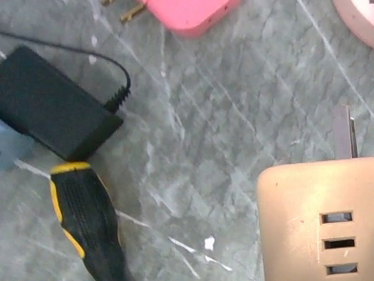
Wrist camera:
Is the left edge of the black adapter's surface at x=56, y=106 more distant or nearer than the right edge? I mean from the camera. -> more distant
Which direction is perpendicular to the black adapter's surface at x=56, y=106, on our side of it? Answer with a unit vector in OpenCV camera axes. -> x=-0.10, y=-0.12, z=-0.99
